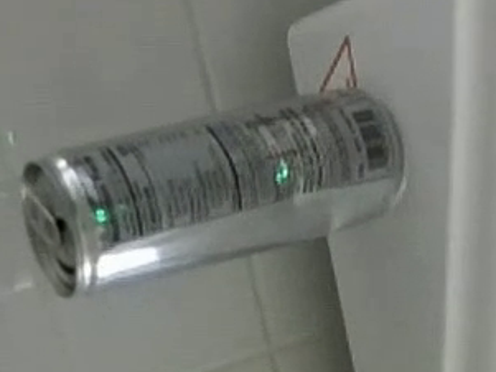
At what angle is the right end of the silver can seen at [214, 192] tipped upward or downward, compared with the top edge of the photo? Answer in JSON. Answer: {"direction": "up", "degrees": 14}
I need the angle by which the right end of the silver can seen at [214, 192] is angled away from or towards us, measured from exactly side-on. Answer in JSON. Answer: {"direction": "away", "degrees": 27}
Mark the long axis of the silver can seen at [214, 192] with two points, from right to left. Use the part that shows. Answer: [401, 145] and [28, 238]
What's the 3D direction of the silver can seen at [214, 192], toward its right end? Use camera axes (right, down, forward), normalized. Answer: (0.86, -0.21, 0.47)
